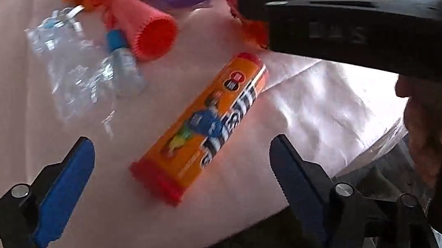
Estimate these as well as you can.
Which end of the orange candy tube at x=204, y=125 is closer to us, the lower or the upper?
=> Lower.
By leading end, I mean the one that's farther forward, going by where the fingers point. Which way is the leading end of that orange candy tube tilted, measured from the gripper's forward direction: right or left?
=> Right.
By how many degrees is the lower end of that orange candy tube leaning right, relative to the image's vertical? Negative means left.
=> -39
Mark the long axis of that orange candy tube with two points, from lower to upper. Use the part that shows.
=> x=148, y=191 and x=258, y=56
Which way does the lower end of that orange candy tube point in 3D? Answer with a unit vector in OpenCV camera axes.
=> x=-0.54, y=0.72, z=-0.43
